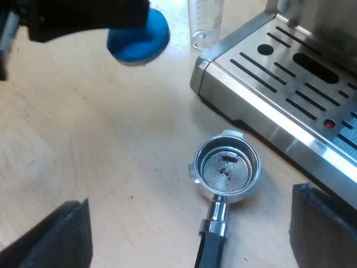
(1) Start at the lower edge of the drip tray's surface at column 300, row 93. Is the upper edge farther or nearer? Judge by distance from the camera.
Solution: farther
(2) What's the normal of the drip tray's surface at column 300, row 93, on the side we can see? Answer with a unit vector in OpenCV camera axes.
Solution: [-0.04, -0.55, -0.83]
